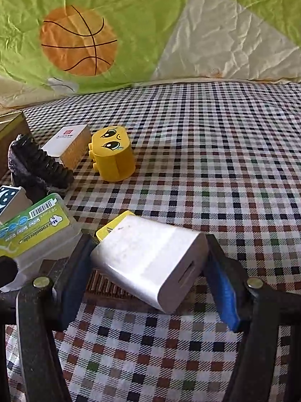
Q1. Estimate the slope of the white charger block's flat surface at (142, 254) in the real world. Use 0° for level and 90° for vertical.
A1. 17°

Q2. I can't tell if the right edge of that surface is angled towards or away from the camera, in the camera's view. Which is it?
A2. Towards the camera

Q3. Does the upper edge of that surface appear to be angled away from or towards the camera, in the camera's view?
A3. Away from the camera

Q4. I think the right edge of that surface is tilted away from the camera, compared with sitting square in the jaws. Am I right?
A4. No

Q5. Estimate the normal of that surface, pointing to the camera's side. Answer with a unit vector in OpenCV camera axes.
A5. x=-0.36, y=-0.75, z=-0.55

